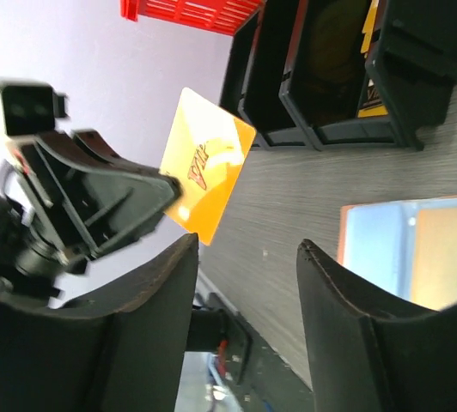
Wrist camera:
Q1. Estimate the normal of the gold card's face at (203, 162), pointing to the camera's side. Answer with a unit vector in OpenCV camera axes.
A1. [-0.52, 0.27, -0.81]

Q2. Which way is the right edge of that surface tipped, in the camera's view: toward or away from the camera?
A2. toward

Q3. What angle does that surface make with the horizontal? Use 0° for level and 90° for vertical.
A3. 46 degrees

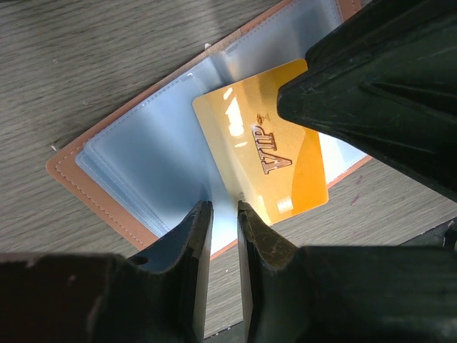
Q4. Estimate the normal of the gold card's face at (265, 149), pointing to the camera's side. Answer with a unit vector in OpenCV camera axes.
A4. [0.20, 0.43, -0.88]

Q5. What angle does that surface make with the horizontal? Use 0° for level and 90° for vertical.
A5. 5 degrees

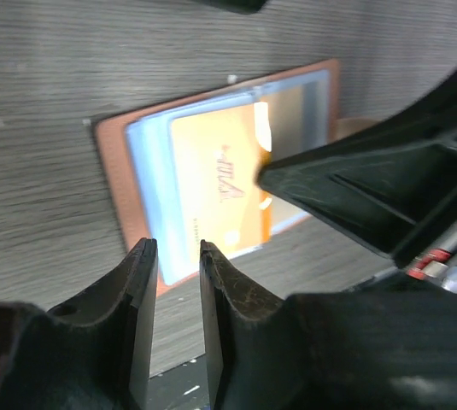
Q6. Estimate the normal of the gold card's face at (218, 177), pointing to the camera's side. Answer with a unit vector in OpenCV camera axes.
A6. [0.56, 0.33, -0.77]

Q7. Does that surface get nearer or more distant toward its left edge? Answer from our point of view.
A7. nearer

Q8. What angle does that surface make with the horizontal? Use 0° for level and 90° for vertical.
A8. 3 degrees

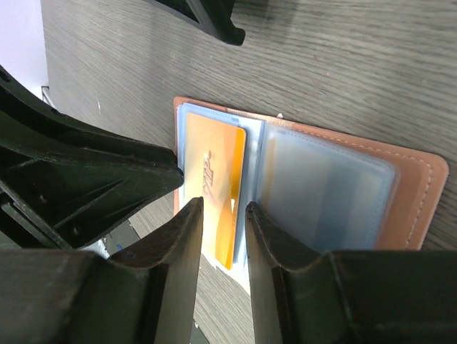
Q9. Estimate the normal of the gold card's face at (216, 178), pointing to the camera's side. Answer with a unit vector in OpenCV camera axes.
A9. [-0.75, 0.16, -0.64]

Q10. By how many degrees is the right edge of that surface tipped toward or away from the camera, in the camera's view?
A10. toward by 52 degrees

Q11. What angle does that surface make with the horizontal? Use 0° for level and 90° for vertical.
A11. 1 degree

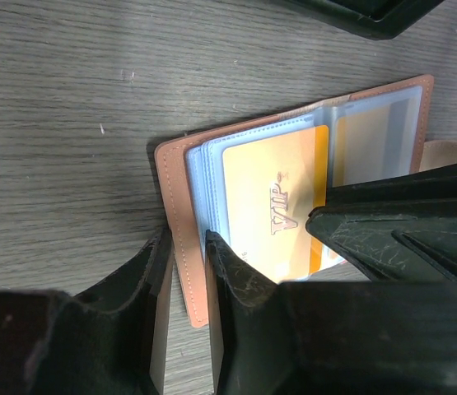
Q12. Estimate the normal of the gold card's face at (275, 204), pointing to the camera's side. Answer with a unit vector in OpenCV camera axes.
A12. [0.44, 0.35, -0.83]

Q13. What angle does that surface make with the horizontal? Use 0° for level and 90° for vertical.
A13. 2 degrees

